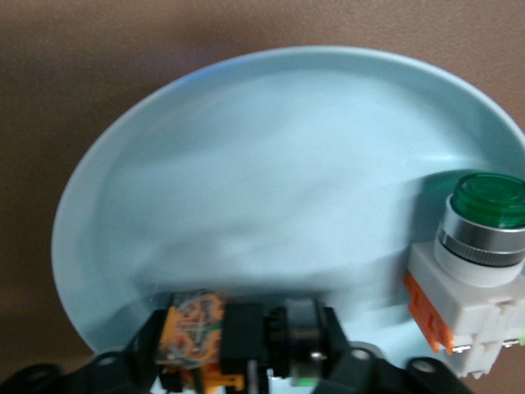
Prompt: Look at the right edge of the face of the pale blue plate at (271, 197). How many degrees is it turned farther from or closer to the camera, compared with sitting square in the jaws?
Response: 3° farther

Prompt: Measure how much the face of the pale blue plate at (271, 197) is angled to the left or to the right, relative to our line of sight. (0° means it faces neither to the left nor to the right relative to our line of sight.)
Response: 5° right

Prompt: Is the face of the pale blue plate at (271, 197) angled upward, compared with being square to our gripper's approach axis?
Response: no

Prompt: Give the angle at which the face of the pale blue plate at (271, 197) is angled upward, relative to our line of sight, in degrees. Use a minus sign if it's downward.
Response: -31

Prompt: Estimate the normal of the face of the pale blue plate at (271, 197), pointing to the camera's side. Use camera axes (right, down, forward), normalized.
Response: x=0.05, y=0.51, z=-0.86

